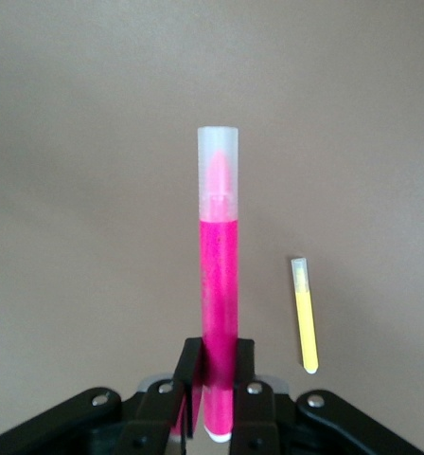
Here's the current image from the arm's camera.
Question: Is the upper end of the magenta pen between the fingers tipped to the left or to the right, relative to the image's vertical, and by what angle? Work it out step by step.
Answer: Ends: upper <219, 127>; lower <219, 441>
Result: 0°

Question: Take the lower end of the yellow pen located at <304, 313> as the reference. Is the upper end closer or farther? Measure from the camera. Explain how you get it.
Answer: Ends: upper <298, 258>; lower <312, 373>
Axis, lower to upper (right, down, forward): [-0.17, -0.97, -0.19]
Result: closer

